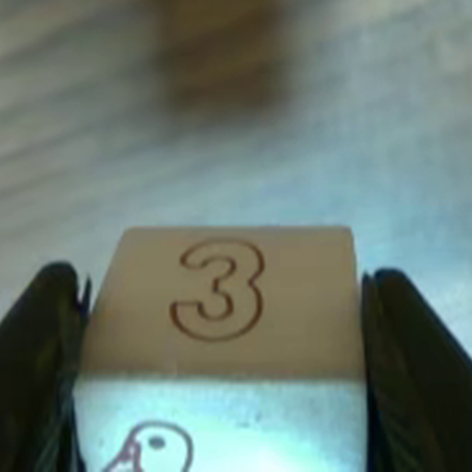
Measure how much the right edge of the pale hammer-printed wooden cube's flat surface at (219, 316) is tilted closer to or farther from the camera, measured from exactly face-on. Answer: Farther by 3 deg
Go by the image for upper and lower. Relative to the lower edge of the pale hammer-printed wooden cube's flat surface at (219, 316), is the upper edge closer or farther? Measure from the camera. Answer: Farther
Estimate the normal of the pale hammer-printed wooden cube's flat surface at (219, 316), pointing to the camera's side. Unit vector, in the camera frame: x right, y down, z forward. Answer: x=0.04, y=-0.85, z=-0.53
